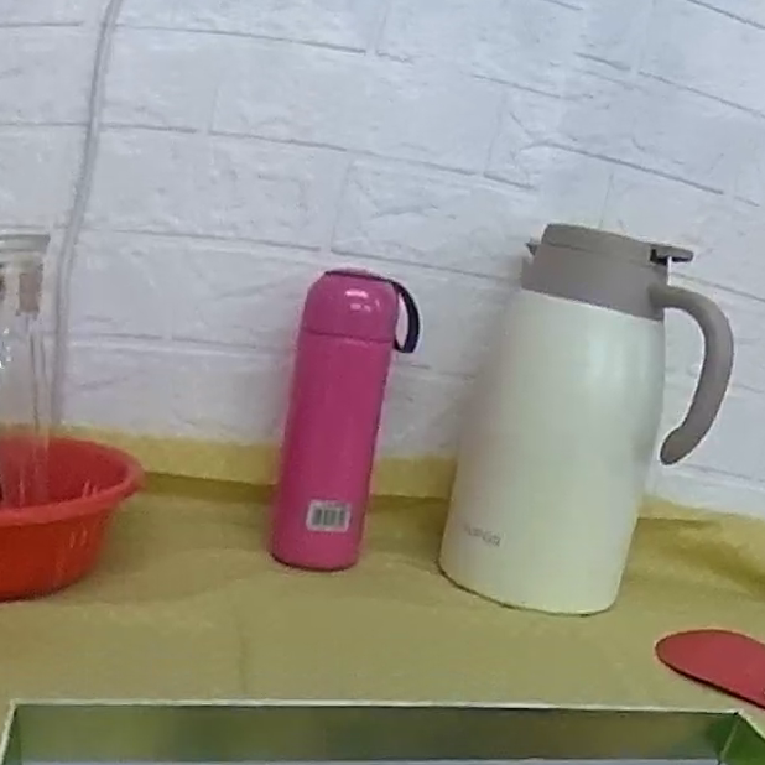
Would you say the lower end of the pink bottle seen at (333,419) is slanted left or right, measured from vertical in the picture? left
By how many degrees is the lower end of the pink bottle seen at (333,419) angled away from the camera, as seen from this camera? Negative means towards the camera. 6
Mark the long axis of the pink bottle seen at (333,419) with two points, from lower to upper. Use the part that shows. (304,568) and (366,272)
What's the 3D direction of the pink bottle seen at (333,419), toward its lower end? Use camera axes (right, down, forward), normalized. [-0.21, 0.98, 0.06]
